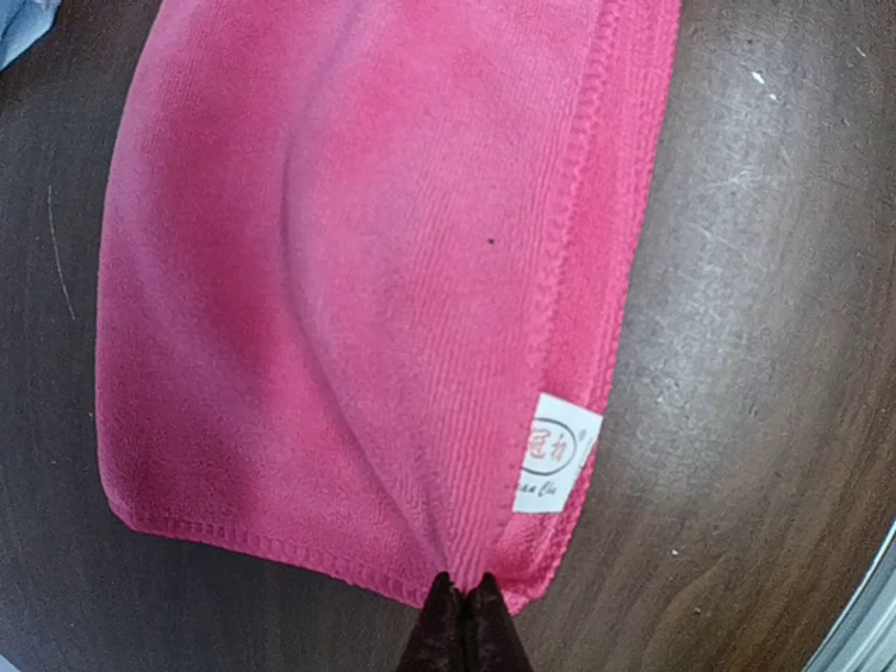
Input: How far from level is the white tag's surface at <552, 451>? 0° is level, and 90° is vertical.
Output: 25 degrees
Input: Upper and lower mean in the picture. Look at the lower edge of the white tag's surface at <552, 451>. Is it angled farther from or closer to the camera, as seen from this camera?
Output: farther
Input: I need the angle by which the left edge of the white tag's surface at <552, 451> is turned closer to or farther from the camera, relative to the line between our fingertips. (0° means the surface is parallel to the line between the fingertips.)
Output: 21 degrees closer
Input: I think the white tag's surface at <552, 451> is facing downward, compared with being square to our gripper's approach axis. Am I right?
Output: no
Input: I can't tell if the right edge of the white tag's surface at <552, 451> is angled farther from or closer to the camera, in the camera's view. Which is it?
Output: farther
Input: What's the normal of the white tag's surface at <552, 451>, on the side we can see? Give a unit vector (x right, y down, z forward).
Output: x=0.33, y=0.13, z=-0.94
